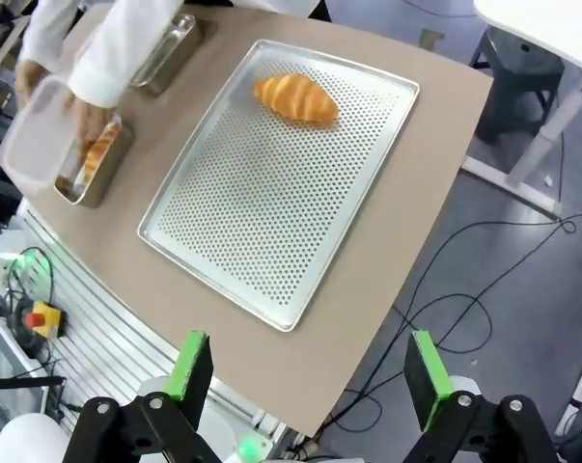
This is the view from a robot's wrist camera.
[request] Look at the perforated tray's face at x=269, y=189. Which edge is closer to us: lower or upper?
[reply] Lower
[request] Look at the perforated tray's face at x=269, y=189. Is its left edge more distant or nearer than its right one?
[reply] More distant
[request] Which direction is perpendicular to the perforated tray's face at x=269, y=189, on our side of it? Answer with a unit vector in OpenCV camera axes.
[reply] (-0.27, -0.23, -0.94)
